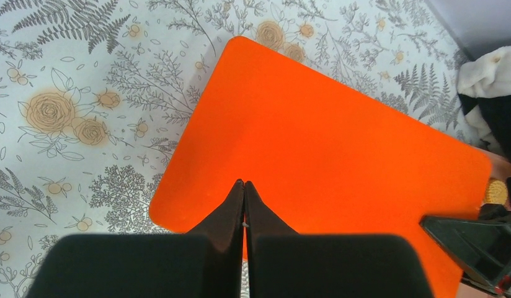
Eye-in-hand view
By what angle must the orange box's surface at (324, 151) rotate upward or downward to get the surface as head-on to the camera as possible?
turn it 5 deg down
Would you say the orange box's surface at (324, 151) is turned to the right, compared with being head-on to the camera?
yes
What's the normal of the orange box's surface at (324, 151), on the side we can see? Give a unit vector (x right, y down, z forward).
(0.13, -0.09, -0.99)
